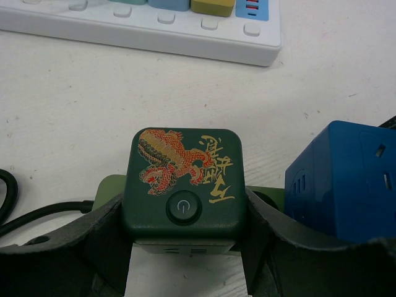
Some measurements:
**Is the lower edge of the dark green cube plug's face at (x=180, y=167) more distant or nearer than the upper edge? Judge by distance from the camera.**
Nearer.

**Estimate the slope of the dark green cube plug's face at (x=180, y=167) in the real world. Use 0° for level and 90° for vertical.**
7 degrees.

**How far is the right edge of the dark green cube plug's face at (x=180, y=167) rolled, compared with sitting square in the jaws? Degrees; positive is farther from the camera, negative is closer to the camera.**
2

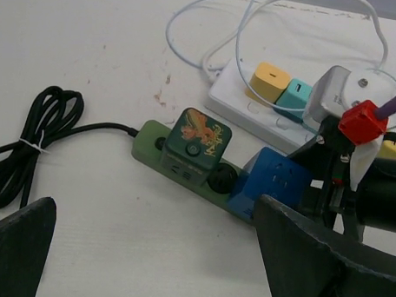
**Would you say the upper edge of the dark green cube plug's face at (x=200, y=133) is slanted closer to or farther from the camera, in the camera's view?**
Farther.

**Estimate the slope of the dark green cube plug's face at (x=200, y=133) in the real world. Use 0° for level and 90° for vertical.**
6 degrees.

